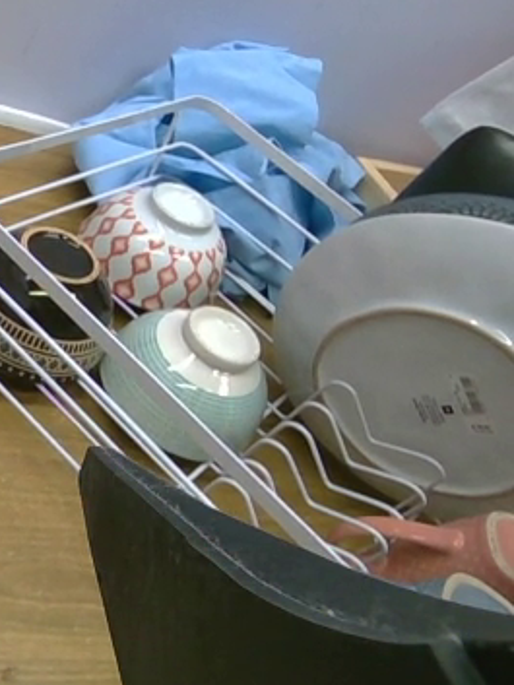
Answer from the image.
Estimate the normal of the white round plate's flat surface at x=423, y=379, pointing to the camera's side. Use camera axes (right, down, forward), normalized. (-0.53, 0.47, -0.71)
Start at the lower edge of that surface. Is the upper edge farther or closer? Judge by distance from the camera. Closer.
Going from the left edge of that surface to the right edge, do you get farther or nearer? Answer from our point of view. Nearer.
